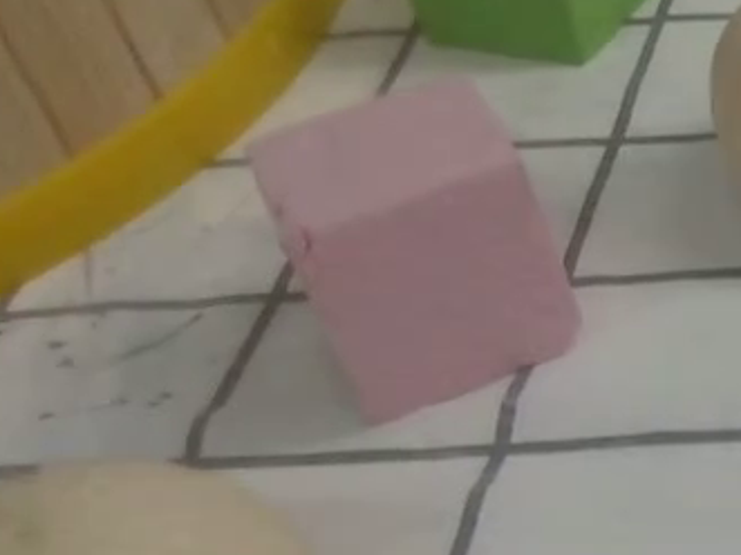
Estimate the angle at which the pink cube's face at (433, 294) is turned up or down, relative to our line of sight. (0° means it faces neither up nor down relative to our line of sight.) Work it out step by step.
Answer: Normal (right, down, forward): (0.22, 0.50, -0.84)
Result: 31° down
